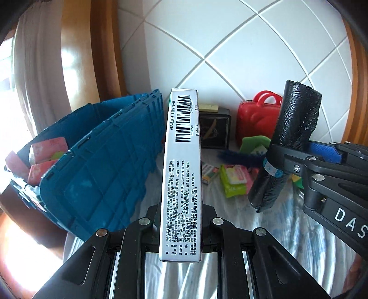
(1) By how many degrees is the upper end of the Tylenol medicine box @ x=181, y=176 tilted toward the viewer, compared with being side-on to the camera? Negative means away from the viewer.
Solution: -25
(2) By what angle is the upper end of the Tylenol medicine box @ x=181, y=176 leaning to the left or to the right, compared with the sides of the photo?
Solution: right by 1 deg
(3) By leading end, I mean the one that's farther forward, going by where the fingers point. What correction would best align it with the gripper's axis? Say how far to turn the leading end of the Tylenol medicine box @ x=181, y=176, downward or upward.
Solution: turn it down by 51 deg
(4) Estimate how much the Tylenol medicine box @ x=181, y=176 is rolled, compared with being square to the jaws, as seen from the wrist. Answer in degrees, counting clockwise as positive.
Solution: 1
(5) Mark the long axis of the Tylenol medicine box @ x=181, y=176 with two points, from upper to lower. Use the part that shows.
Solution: x=182, y=89 and x=180, y=262
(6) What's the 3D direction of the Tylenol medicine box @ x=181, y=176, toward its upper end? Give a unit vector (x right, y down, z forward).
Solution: x=0.01, y=-0.89, z=0.45
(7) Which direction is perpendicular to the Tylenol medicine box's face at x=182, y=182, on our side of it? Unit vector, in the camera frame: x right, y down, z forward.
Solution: x=-0.14, y=-0.45, z=-0.88
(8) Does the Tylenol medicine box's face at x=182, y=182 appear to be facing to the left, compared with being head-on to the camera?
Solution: yes
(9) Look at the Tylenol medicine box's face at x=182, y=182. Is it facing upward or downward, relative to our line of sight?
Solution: up
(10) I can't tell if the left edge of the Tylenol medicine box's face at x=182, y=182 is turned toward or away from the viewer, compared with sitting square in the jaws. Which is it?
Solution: away
